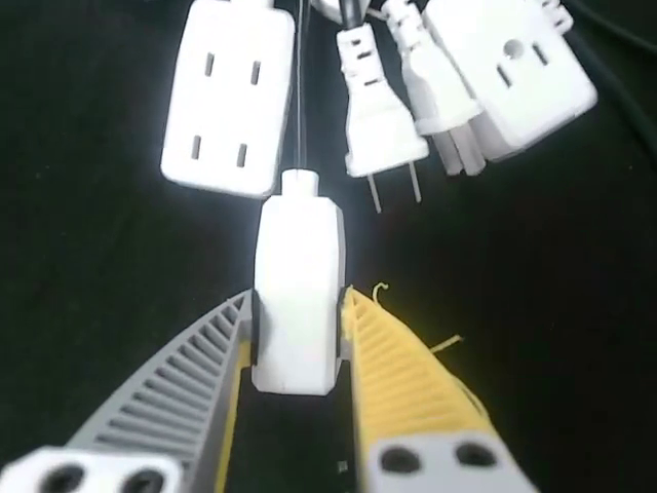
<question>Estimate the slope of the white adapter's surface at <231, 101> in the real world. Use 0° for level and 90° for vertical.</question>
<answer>2°.</answer>
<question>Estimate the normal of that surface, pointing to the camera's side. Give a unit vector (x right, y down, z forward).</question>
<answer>[0.09, 0.03, -1.00]</answer>
